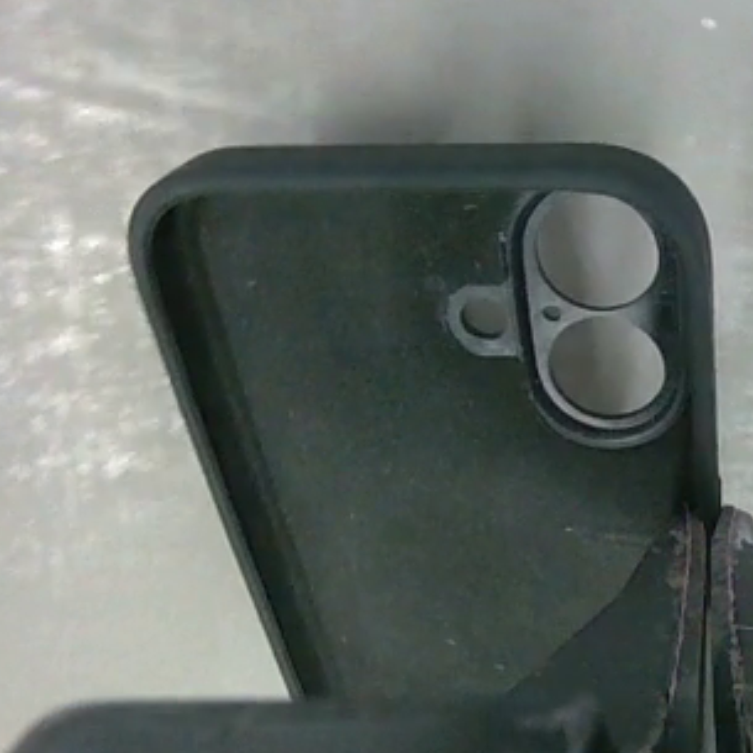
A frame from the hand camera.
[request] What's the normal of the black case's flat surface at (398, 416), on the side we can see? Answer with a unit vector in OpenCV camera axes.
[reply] x=-0.34, y=0.41, z=-0.85
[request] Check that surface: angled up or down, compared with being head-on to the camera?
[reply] down
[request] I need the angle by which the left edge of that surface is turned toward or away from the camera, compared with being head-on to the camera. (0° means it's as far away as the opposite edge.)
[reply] 21 degrees away
